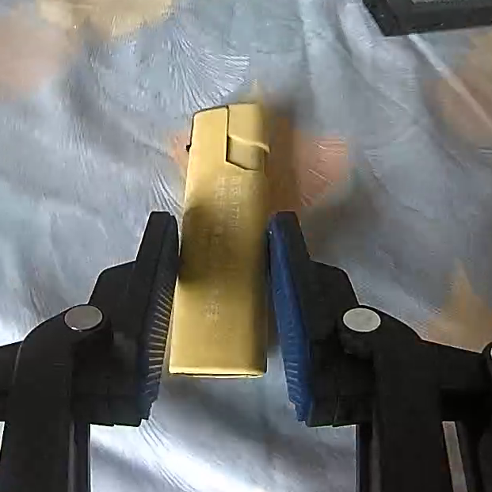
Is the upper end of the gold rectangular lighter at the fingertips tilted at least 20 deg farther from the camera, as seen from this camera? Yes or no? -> Yes.
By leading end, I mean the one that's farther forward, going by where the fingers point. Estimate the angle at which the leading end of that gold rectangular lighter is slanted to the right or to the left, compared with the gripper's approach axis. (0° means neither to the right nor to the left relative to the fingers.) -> Right by 4 deg.
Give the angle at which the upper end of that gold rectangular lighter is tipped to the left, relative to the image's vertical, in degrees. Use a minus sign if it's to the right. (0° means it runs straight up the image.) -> -4
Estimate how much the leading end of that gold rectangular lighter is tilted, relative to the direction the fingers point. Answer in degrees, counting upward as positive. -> 29
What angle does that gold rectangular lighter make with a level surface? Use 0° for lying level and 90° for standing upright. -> 8 deg.
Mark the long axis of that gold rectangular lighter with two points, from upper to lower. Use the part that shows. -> (232, 102) and (214, 376)
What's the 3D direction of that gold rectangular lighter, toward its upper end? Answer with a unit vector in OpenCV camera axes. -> [0.03, -0.88, 0.48]
